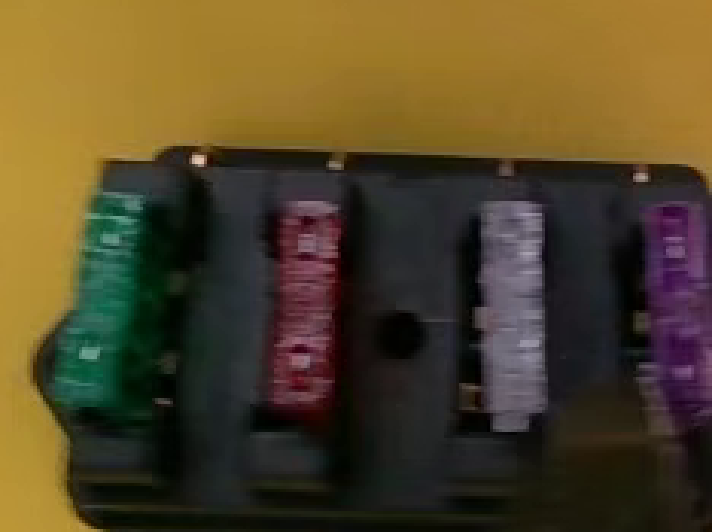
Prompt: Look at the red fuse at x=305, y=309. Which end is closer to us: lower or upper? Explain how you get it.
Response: Ends: upper x=314, y=203; lower x=295, y=416
Axis, lower to upper (right, down, forward): (0.07, -0.93, 0.35)
Result: Lower

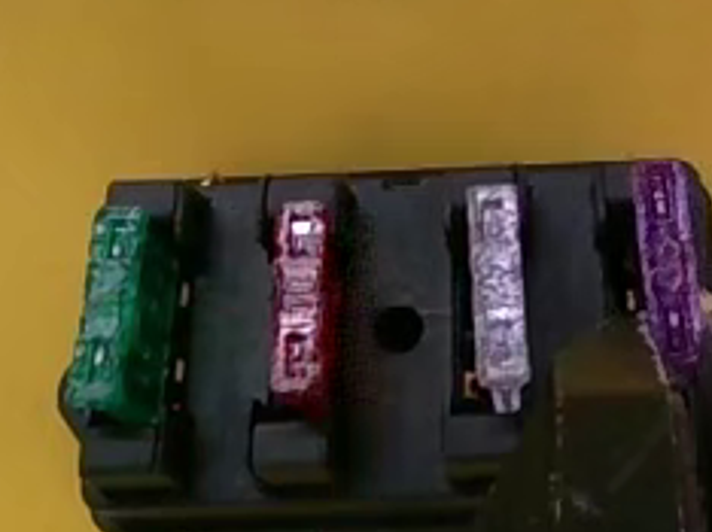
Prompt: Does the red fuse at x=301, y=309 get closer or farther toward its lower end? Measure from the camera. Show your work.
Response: Ends: lower x=301, y=418; upper x=301, y=202
Axis, upper to lower (right, down, forward): (0.02, 0.92, -0.39)
Result: Closer

